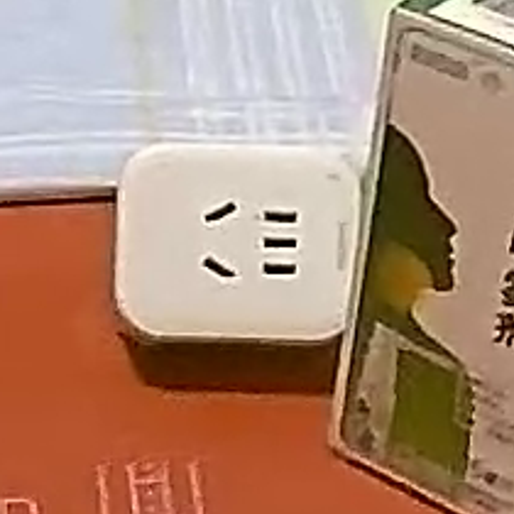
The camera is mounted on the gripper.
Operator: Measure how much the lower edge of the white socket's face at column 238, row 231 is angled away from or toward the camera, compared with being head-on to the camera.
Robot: 10° toward.
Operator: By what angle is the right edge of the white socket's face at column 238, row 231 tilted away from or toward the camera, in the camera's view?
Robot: 4° away.
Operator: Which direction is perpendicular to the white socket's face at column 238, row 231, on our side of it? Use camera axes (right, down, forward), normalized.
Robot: [0.08, -0.16, -0.98]
